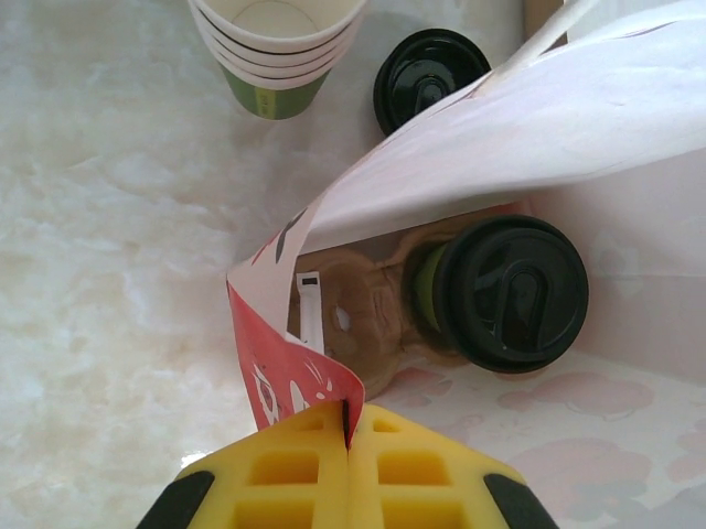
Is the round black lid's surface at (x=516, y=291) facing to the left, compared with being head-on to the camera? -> No.
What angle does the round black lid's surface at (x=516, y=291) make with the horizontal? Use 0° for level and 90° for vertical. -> 7°.
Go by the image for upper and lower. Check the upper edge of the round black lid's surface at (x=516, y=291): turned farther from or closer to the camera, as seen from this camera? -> Closer to the camera.
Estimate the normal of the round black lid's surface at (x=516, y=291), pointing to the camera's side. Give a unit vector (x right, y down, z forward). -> x=0.09, y=0.08, z=-0.99
